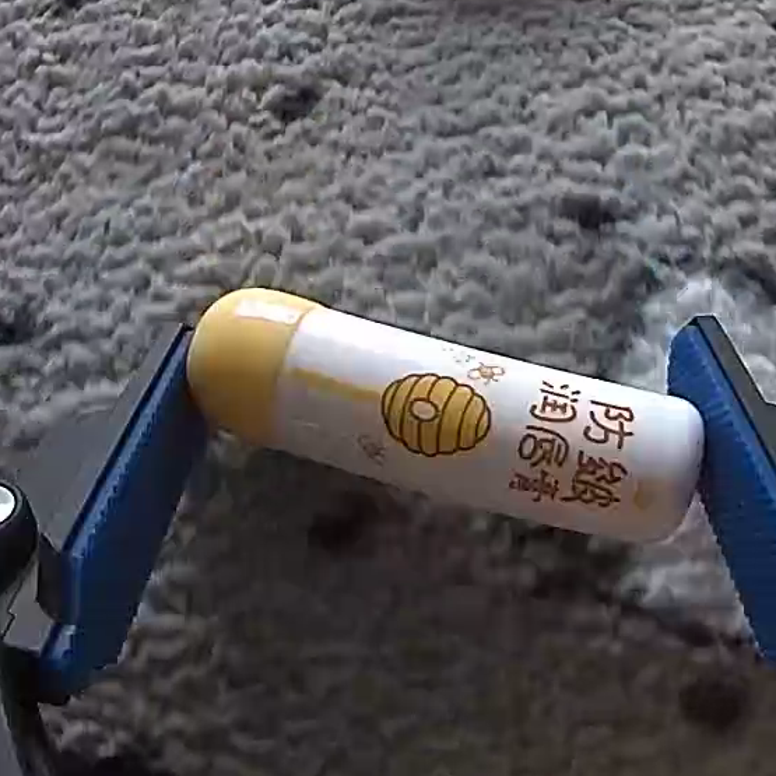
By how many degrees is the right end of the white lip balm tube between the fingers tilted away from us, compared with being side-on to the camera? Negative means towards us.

-7

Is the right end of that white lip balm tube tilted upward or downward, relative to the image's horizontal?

down

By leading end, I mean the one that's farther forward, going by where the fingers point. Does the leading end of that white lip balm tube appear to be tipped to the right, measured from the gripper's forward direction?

nope

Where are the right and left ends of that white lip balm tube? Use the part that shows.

697,481 and 192,338

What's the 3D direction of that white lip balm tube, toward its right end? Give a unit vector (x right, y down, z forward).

x=0.94, y=0.28, z=-0.18

